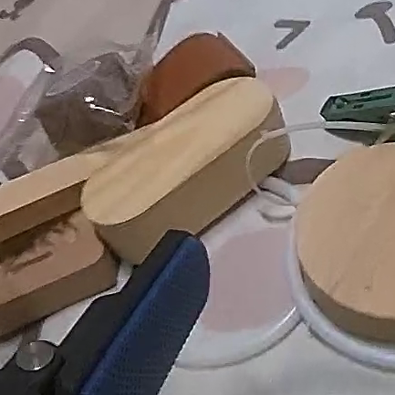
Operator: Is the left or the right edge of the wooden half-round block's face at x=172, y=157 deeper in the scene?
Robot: left
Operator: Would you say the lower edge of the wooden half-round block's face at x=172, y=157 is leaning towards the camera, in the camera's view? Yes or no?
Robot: yes
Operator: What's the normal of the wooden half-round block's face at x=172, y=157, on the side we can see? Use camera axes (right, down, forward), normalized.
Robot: [-0.38, -0.59, -0.71]
